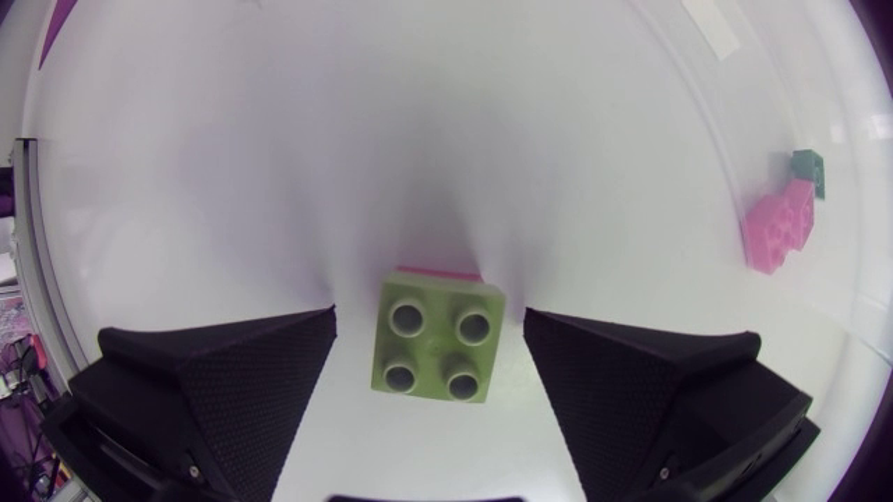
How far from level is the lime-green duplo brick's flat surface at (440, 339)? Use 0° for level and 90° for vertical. 7 degrees.
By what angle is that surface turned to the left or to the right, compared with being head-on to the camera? 2 degrees left.
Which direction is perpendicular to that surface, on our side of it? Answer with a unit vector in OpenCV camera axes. x=-0.02, y=0.05, z=-1.00
